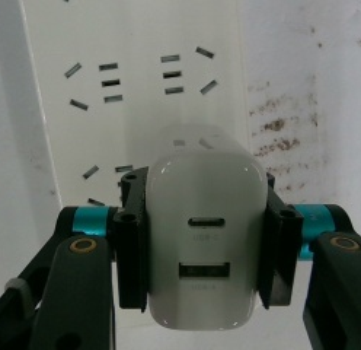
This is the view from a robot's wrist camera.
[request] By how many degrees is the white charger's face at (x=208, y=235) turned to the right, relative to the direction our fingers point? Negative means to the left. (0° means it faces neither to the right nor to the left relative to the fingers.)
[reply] 1
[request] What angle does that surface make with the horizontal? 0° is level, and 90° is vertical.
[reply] 5°.
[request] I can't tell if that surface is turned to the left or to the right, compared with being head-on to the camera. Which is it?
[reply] Right.
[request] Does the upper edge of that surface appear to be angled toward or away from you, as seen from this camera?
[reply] Toward.
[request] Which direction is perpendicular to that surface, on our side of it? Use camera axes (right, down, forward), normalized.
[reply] (0.07, 0.26, -0.96)
